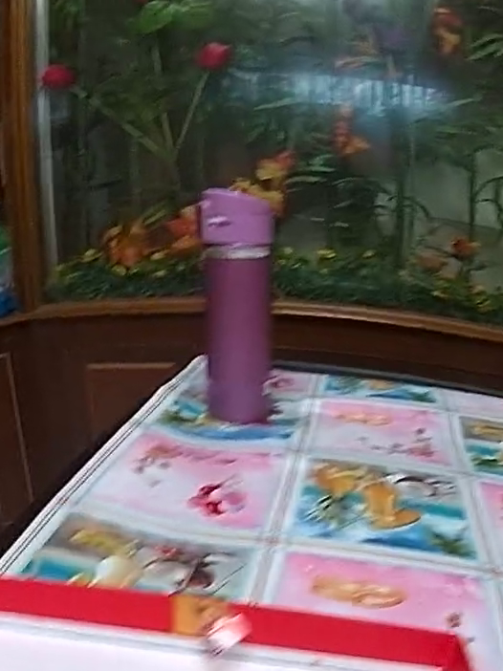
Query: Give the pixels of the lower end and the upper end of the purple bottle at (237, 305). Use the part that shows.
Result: (240, 424) and (233, 187)
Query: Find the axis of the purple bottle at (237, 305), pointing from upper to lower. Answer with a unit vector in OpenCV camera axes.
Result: x=0.01, y=0.98, z=0.21
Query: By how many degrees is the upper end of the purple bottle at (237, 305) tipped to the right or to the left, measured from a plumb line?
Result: 4° left
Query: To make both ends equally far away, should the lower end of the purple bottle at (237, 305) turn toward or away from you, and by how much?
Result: Turn it 10° toward me
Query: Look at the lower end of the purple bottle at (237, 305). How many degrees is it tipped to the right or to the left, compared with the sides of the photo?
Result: 2° right
